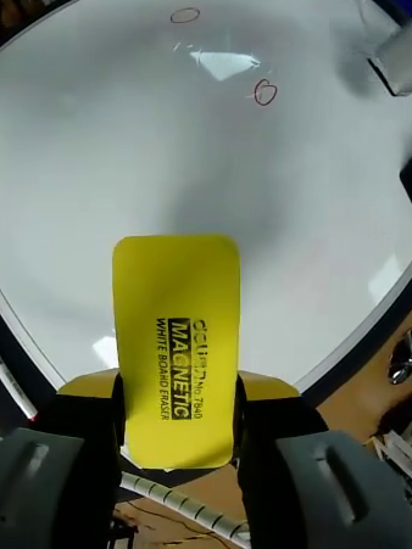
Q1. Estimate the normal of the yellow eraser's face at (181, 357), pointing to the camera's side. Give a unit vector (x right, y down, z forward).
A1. [0.13, -0.03, -0.99]

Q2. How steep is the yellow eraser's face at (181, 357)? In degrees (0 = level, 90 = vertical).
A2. 7 degrees

